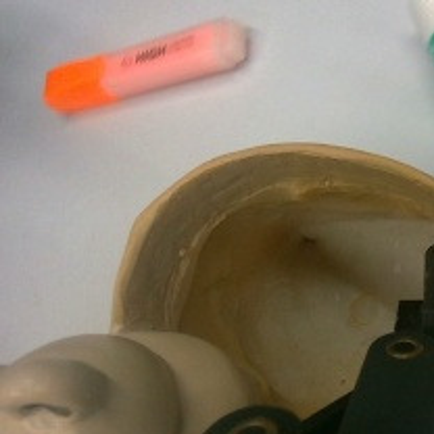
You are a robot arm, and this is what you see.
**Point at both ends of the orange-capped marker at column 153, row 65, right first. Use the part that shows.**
column 248, row 37 and column 43, row 96

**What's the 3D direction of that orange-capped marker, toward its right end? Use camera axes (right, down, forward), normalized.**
(0.76, -0.17, -0.63)

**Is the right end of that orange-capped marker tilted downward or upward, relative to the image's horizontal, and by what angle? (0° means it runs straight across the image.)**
16° up

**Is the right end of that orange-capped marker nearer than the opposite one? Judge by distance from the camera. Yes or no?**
Yes

